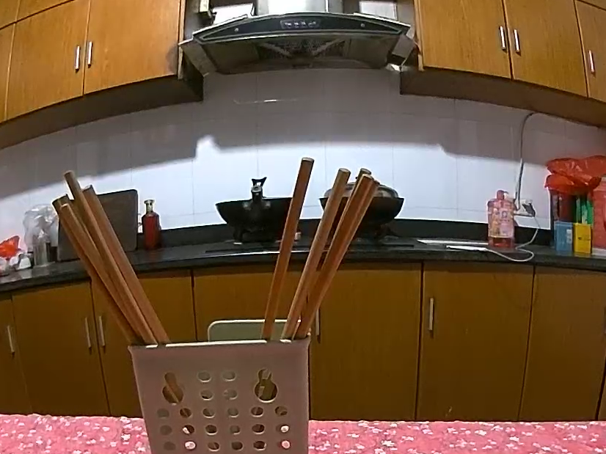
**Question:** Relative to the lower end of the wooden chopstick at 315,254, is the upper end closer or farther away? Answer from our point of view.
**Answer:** closer

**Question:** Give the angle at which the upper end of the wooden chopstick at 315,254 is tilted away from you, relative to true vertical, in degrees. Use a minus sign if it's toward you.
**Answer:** -18

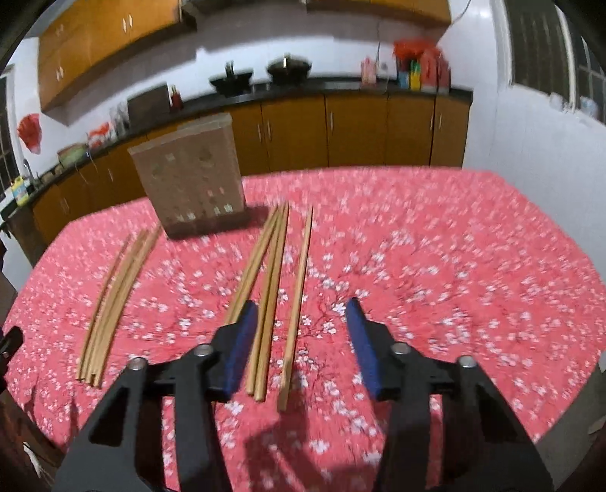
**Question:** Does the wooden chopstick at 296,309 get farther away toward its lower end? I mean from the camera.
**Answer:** no

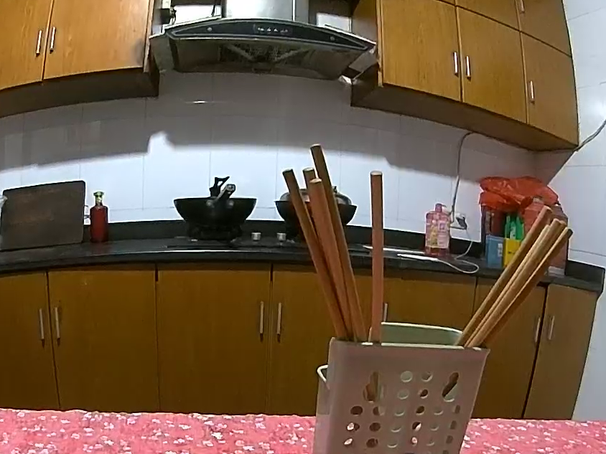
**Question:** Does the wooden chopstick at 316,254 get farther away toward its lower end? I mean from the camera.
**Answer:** yes

